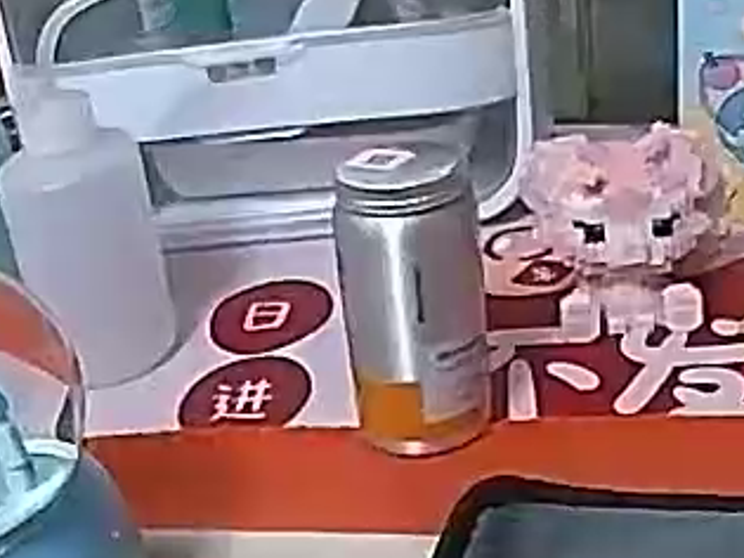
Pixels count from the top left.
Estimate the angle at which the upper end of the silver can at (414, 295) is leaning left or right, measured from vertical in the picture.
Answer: 4° left
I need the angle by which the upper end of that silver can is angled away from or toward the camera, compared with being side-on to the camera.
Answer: 24° toward the camera
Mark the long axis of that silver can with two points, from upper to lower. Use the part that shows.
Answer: (403, 138) and (427, 452)
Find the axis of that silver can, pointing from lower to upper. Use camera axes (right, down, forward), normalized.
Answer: (-0.09, -0.92, -0.38)
